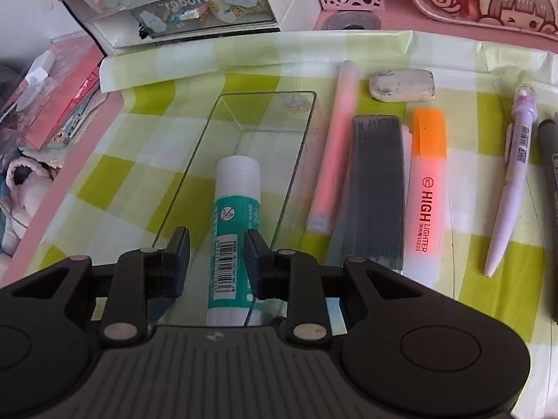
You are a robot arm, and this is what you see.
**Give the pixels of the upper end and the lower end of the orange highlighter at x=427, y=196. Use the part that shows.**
x=429, y=107 and x=414, y=285

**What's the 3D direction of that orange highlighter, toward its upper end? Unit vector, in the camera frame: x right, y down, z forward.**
[0.29, -0.90, 0.34]

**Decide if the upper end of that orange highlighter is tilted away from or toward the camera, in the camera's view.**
Away from the camera

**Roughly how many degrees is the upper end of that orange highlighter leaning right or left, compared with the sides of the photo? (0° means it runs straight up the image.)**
5° right

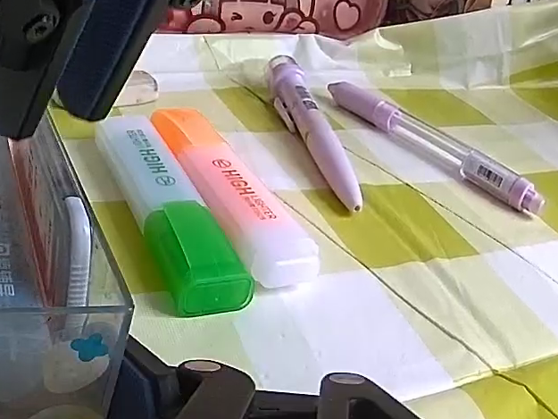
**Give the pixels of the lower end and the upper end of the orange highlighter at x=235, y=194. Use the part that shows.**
x=302, y=287 and x=164, y=103

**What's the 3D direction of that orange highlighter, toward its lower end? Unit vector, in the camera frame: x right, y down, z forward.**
[0.44, 0.51, -0.74]

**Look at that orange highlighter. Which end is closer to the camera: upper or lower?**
The lower end

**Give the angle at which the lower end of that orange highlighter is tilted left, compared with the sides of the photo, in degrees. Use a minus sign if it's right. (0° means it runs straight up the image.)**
-37

